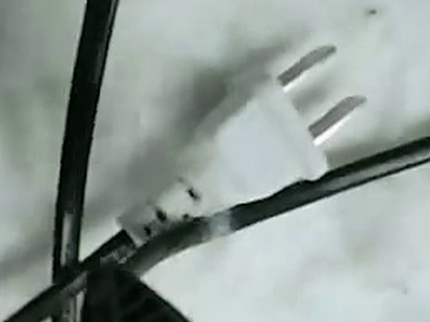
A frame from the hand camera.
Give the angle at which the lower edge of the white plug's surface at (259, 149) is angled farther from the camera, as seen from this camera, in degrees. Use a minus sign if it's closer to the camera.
6
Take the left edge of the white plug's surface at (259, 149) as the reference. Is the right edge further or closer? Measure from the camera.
Further.
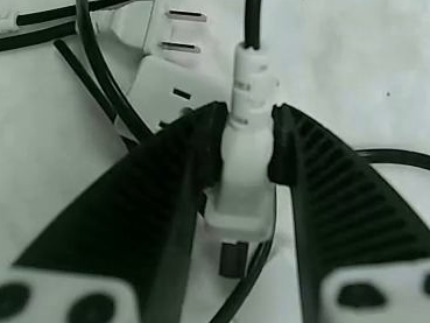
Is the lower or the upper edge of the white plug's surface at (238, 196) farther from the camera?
Lower.
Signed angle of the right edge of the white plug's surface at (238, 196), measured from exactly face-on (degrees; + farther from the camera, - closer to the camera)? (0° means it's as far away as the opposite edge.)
5
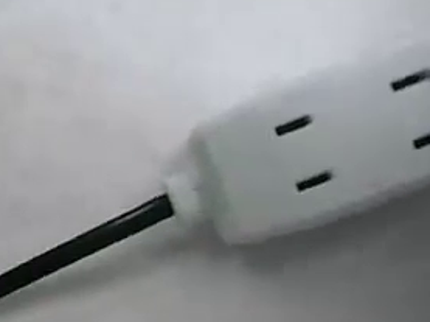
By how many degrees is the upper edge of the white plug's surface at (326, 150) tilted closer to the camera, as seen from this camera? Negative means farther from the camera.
-4
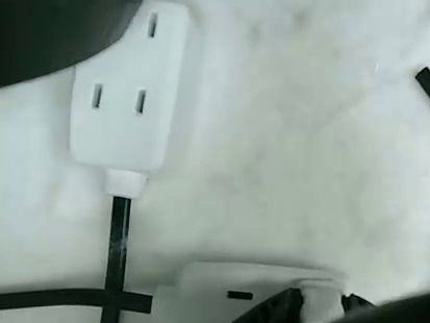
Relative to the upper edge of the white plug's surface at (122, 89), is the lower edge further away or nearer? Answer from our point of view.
Nearer.
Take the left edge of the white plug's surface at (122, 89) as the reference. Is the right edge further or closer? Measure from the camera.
Closer.
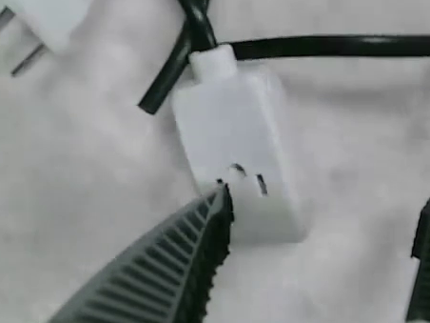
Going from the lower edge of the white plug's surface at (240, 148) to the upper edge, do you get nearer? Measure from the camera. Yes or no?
Yes.
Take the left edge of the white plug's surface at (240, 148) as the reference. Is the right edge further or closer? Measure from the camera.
Closer.
